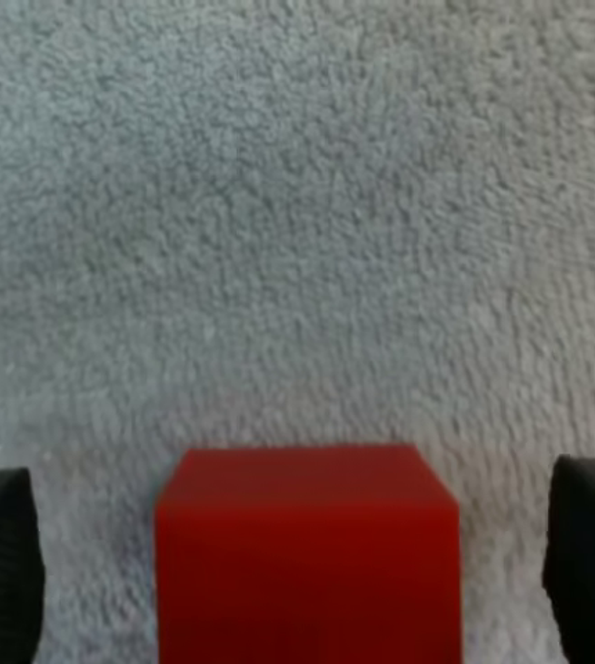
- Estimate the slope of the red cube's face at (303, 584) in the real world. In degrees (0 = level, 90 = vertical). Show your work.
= Normal (right, down, forward): [0.07, 0.04, -1.00]
Up: [0.07, 0.07, -0.99]
Result: 2°.
